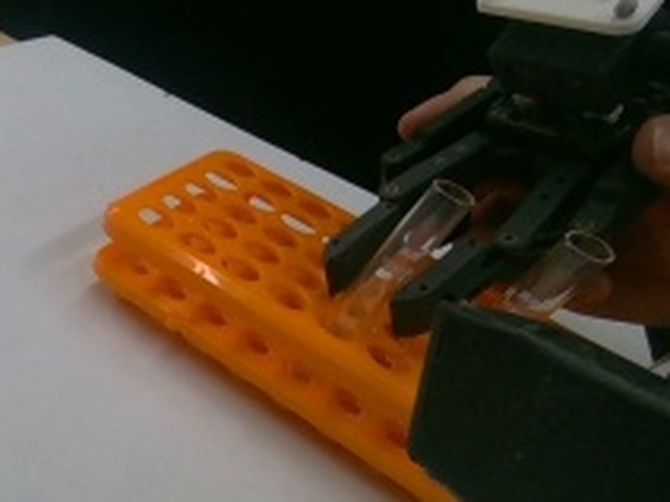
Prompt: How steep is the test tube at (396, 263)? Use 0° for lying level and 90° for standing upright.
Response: 84 degrees.

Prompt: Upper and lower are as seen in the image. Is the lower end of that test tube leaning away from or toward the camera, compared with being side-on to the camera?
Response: Away.

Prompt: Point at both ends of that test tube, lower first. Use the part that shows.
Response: (336, 333) and (461, 186)

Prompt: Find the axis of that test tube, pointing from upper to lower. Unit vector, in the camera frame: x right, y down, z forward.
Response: x=-0.53, y=0.76, z=0.37

